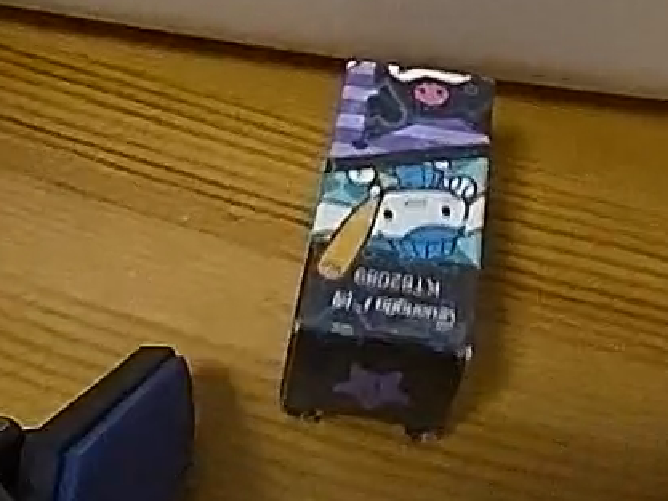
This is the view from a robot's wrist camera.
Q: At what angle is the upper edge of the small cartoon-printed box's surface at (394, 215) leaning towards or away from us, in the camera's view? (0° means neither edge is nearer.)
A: away by 37 deg
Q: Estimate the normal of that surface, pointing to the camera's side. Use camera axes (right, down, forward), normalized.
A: [0.03, -0.57, -0.82]
